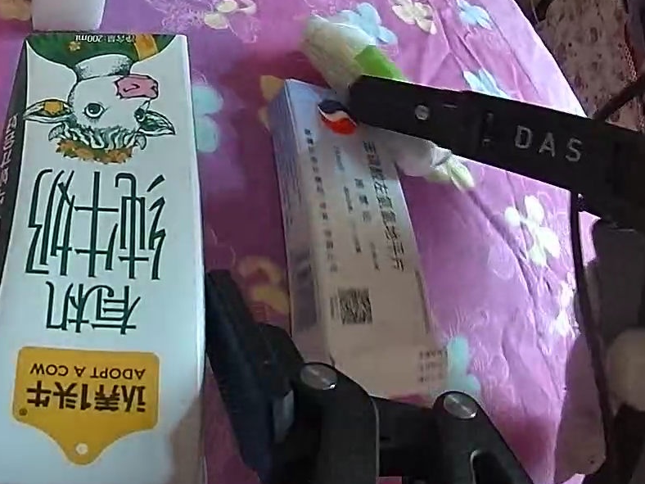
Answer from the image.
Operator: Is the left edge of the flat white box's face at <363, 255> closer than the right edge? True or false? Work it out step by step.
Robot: Normal (right, down, forward): x=0.47, y=-0.41, z=-0.78
Result: True.
